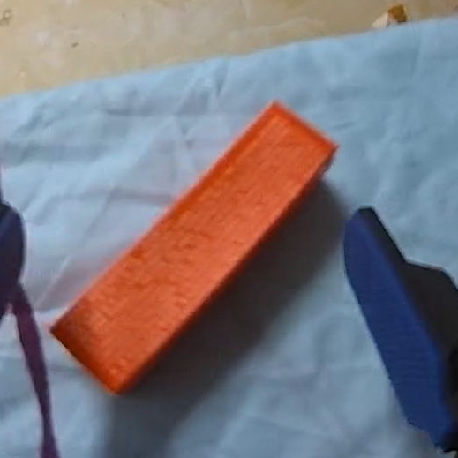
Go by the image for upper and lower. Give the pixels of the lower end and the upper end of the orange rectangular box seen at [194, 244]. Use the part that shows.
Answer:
[77, 363] and [307, 118]
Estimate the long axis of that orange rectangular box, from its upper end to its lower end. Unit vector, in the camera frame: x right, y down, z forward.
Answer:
x=-0.64, y=0.71, z=-0.30
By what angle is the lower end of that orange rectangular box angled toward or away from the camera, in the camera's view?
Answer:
toward the camera by 15°
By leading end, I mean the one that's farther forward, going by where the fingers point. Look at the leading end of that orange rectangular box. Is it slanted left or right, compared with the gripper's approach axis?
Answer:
right
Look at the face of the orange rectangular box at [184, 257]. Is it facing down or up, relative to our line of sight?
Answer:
up
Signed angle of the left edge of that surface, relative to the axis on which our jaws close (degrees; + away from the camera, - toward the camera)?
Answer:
0
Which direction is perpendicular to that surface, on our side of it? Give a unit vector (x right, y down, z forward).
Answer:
x=0.08, y=-0.31, z=-0.95
